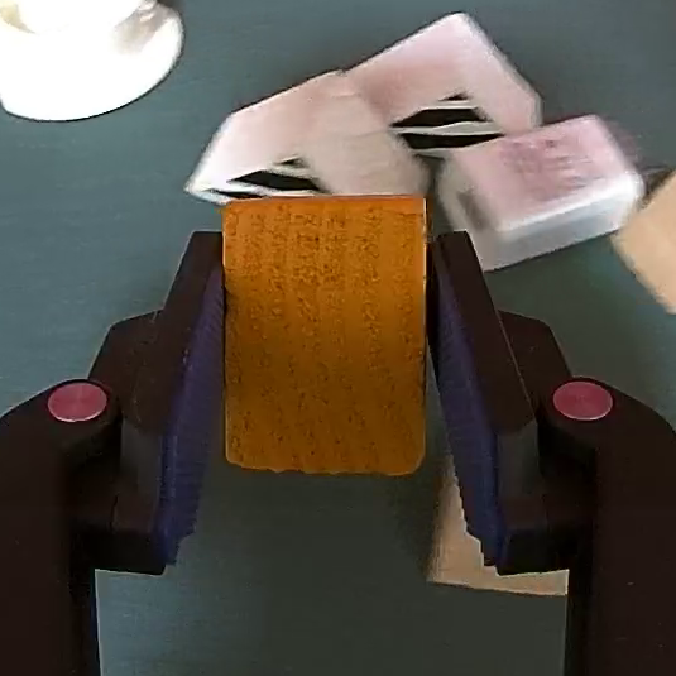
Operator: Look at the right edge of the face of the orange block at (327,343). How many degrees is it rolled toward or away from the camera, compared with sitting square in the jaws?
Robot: 6 deg toward
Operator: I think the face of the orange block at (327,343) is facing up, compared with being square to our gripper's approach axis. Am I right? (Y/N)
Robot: Y
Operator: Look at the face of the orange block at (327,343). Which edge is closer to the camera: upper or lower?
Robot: Upper
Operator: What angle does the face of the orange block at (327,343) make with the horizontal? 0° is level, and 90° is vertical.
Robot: 46 deg
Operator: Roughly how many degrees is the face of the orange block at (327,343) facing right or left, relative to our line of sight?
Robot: 6 deg left
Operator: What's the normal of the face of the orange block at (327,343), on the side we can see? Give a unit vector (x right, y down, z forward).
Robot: [-0.09, 0.29, -0.95]
